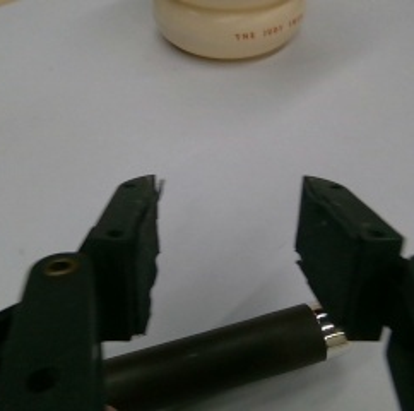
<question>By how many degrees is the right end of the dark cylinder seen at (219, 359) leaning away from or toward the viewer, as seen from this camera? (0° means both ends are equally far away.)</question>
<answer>Away from the viewer by 6°</answer>
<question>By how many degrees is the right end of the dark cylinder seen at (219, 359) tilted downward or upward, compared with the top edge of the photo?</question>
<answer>Upward by 16°</answer>
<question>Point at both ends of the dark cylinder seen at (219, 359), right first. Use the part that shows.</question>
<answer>(328, 328) and (106, 391)</answer>
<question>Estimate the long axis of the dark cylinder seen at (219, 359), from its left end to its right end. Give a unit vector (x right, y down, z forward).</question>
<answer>(0.96, -0.22, 0.15)</answer>
